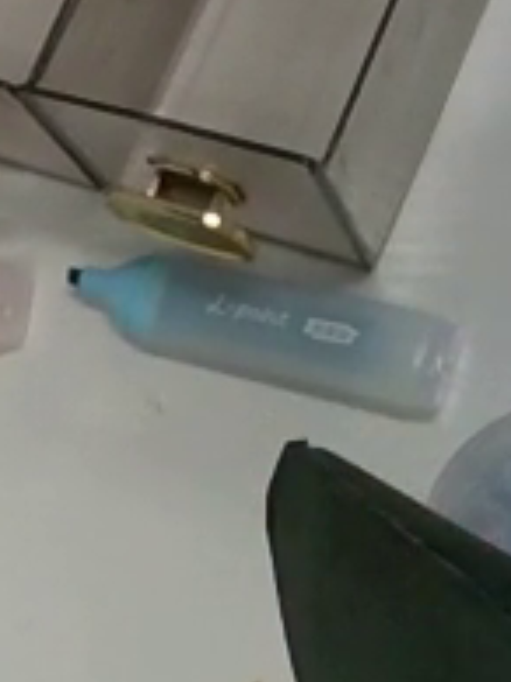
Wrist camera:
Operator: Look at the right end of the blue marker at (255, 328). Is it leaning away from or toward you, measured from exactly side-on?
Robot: Toward me
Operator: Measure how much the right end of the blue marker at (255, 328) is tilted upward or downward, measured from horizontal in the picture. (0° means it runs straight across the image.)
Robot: Downward by 13 deg
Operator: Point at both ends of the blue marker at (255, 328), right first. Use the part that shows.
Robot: (454, 374) and (68, 284)
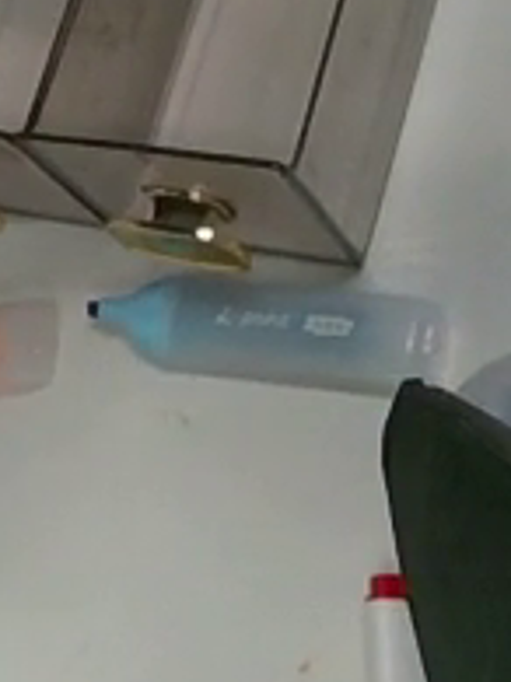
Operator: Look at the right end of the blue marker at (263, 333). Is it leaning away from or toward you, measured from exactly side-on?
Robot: Toward me
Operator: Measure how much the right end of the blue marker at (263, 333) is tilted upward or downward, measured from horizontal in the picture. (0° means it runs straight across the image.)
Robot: Downward by 5 deg
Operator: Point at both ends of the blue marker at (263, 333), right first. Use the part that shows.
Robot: (445, 350) and (88, 317)
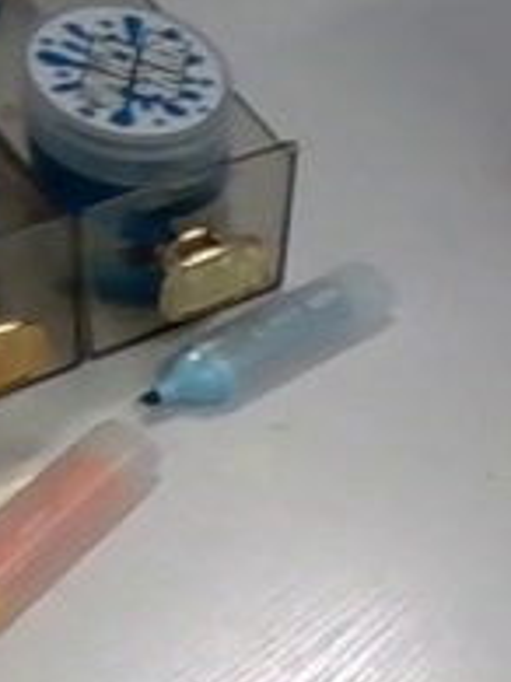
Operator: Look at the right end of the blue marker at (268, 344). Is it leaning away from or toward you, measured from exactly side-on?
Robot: Away from me
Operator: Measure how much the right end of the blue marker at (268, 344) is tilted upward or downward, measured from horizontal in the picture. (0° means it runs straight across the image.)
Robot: Upward by 27 deg
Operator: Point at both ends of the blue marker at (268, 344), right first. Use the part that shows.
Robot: (389, 282) and (145, 407)
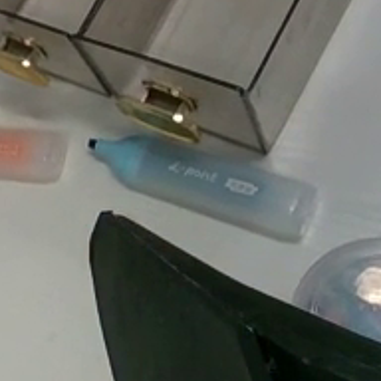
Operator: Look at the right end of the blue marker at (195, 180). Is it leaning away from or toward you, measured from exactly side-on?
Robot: Toward me
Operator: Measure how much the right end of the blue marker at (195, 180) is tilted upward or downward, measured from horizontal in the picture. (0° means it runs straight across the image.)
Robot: Downward by 19 deg
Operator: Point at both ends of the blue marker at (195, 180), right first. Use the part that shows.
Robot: (311, 219) and (89, 144)
